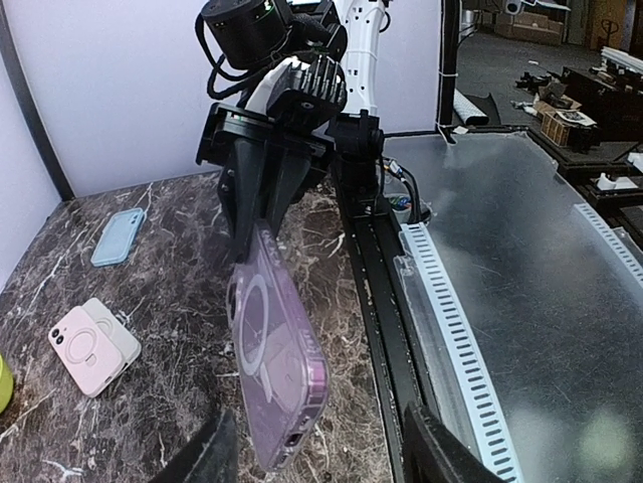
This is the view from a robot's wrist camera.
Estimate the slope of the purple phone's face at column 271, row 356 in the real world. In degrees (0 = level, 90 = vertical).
60 deg.

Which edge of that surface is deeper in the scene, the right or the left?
Left.

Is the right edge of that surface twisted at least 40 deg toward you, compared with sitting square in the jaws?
Yes.

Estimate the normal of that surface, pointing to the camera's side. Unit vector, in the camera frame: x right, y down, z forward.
x=-0.88, y=-0.19, z=-0.43

